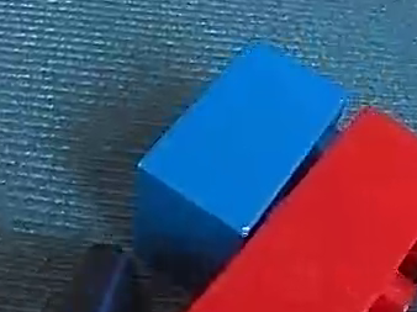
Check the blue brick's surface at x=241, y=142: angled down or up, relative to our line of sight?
Up
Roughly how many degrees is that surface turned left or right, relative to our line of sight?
5° right
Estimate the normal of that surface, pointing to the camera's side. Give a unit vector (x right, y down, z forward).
x=0.03, y=-0.51, z=-0.86
